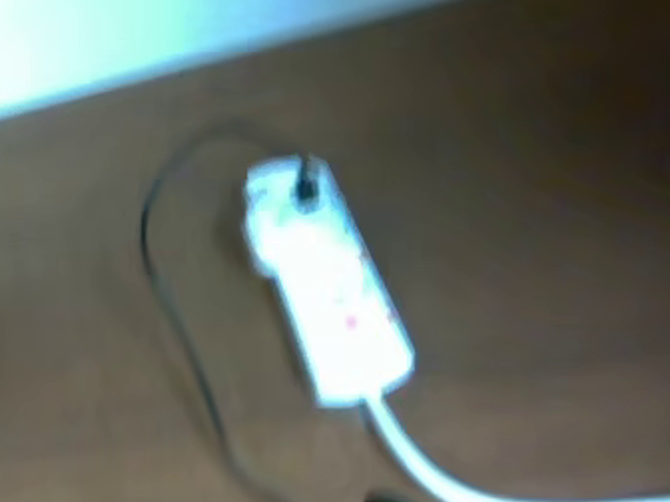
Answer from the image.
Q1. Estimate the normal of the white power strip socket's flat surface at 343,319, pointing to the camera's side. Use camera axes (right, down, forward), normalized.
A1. x=0.05, y=-0.59, z=-0.81

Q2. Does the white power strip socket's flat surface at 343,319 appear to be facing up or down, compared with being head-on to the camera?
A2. Up

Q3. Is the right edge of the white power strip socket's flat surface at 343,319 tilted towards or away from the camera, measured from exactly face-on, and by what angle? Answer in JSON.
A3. {"direction": "away", "degrees": 4}

